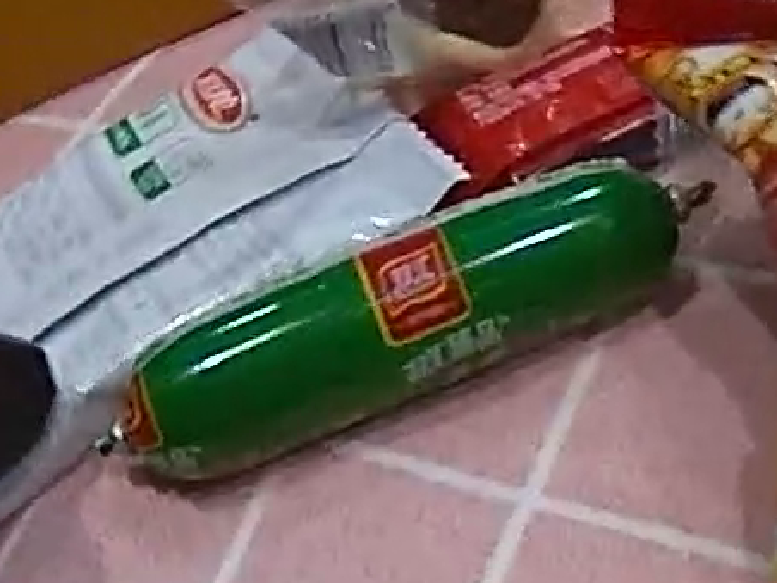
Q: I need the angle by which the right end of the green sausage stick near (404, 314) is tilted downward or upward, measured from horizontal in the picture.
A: 24 deg up
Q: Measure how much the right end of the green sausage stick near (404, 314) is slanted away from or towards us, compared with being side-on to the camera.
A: 3 deg away
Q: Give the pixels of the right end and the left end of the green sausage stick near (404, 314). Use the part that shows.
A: (709, 185) and (107, 456)
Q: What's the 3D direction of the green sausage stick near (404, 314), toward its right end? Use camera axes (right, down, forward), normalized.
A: (0.92, -0.39, 0.04)
